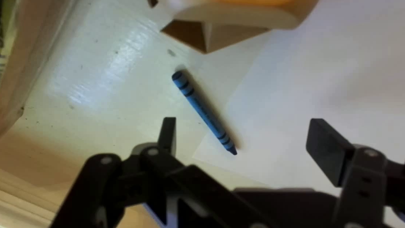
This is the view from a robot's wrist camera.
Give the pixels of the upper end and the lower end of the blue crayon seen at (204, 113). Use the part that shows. (174, 73) and (236, 154)
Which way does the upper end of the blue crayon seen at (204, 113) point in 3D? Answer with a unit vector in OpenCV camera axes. (-0.51, -0.66, -0.56)
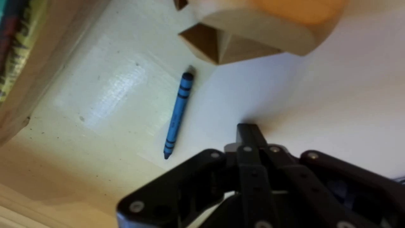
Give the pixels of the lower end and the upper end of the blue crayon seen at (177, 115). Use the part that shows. (165, 159) and (189, 72)
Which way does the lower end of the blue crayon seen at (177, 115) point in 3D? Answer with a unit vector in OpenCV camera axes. (-0.27, 0.73, 0.63)
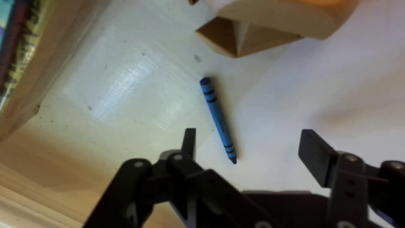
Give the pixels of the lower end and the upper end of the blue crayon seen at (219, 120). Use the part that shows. (235, 163) and (203, 77)
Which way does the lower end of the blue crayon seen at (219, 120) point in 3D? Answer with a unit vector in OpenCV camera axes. (0.32, 0.76, 0.57)
